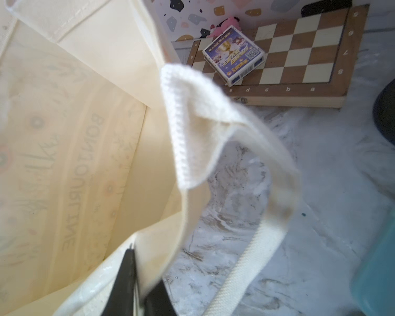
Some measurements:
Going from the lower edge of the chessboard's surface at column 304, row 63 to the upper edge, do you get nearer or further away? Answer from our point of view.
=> further away
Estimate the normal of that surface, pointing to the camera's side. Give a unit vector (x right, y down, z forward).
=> x=-0.33, y=-0.27, z=-0.90
